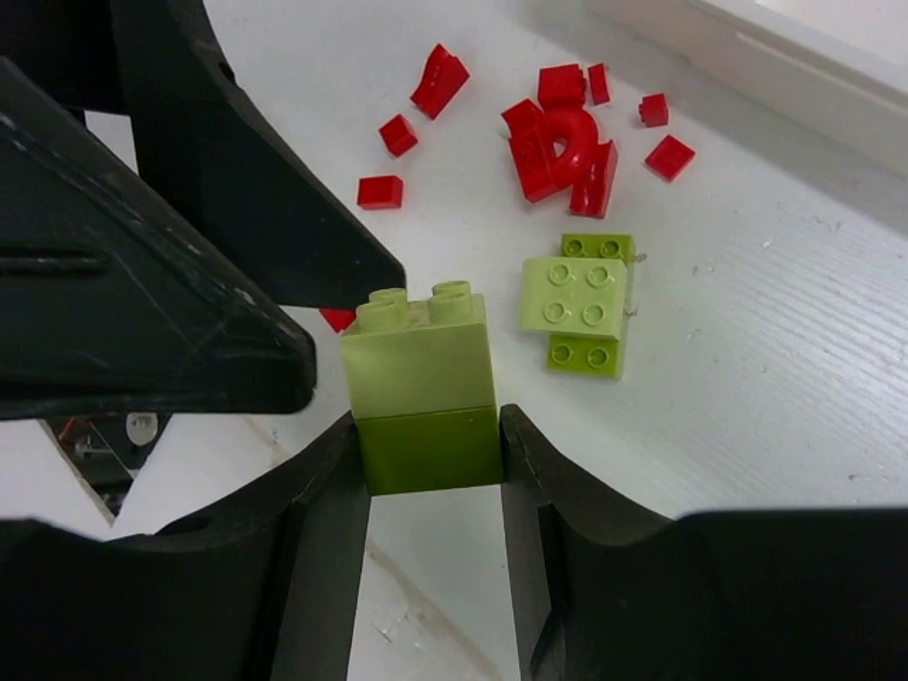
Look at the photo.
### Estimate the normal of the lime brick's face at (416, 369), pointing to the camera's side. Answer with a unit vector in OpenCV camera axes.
x=-0.03, y=0.31, z=-0.95

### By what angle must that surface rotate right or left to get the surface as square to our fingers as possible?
Turn it right by 1°.

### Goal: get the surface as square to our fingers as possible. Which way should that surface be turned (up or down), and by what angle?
Turn it down by 32°.

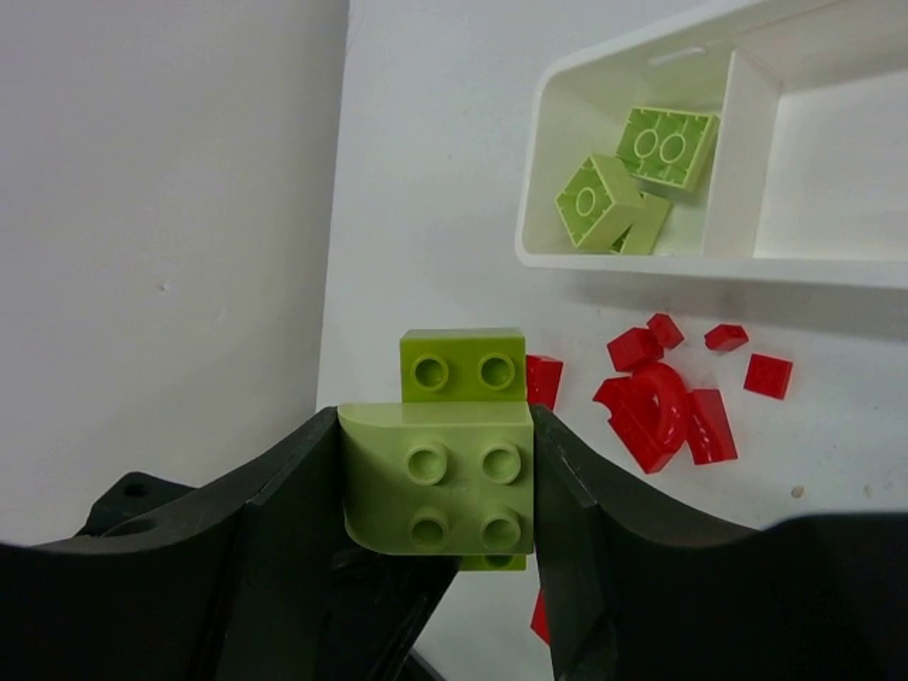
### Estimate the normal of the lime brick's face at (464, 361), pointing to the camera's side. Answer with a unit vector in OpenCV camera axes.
x=-0.07, y=0.09, z=-0.99

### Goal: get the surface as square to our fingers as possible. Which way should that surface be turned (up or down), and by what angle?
Turn it down by 44°.

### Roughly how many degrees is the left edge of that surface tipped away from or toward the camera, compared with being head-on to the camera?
Away by 3°.

